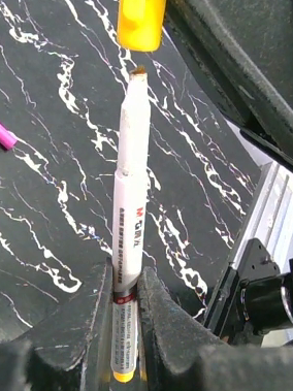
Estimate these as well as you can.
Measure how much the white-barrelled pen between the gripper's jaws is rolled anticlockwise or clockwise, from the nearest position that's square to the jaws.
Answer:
3 degrees clockwise
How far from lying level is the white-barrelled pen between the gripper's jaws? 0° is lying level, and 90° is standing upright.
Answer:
42 degrees
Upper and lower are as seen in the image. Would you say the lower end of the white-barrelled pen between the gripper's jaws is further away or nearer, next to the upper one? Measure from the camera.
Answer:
further away
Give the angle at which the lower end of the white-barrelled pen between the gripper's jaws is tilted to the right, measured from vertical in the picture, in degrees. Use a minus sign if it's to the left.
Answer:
-3
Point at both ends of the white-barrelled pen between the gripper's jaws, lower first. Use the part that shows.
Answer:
x=121, y=382 and x=136, y=67
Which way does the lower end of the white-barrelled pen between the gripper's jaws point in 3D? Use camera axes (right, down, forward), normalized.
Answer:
x=-0.06, y=0.85, z=0.52
